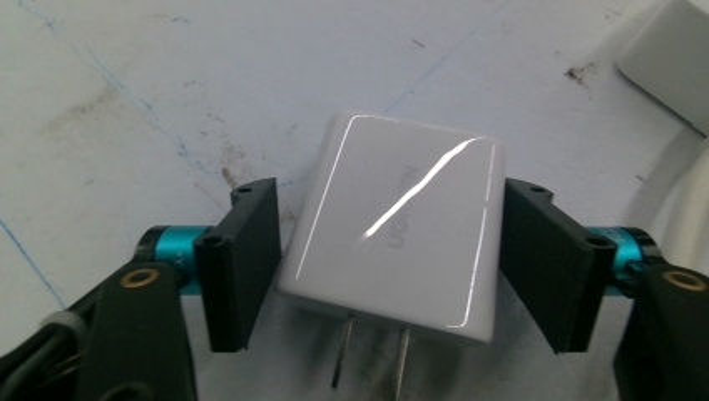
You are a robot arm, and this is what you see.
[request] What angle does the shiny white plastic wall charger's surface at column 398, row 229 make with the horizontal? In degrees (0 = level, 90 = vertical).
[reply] 2°.
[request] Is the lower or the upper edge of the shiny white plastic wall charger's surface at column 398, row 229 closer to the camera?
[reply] Lower.
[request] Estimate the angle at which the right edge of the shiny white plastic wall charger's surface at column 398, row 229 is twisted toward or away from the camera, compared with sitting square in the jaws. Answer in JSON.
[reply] {"direction": "toward", "degrees": 2}
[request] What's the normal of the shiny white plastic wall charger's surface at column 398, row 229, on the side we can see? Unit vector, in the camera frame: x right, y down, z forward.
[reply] (-0.04, -0.37, -0.93)
